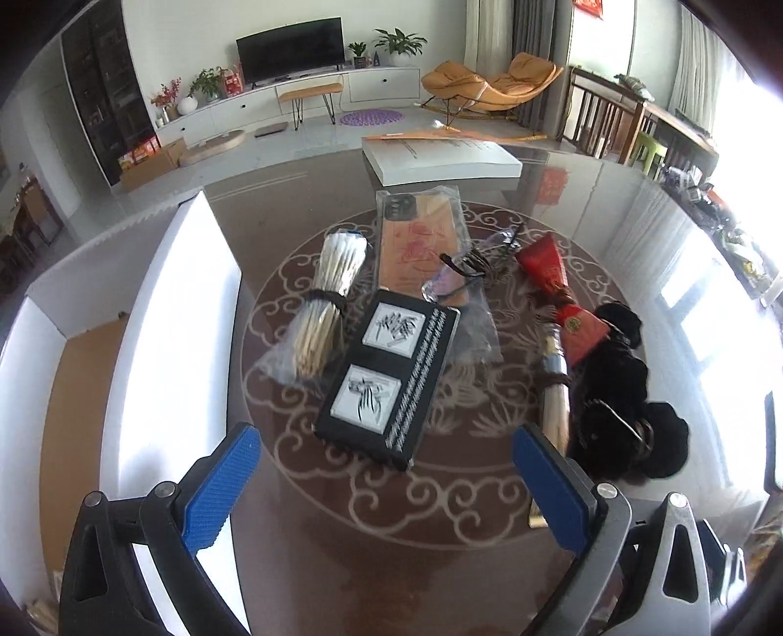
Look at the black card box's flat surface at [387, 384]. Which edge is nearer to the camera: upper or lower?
Lower

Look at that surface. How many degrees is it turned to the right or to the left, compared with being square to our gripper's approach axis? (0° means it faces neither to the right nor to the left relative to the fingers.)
Left by 5 deg

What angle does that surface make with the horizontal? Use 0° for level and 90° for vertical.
3 deg

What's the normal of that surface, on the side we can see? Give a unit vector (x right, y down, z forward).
(-0.03, -0.55, -0.84)

